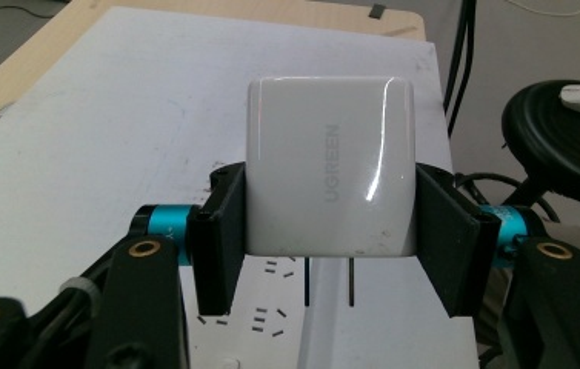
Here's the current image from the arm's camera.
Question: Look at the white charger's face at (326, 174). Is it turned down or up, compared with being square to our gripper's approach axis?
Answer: Up

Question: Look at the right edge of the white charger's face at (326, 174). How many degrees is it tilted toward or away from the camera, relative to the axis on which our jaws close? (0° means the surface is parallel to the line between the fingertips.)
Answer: Toward the camera by 1 degree

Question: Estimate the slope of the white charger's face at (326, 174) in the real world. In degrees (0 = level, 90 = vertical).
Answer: 36 degrees

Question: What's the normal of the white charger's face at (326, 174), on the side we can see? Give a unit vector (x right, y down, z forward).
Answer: x=-0.05, y=0.02, z=-1.00

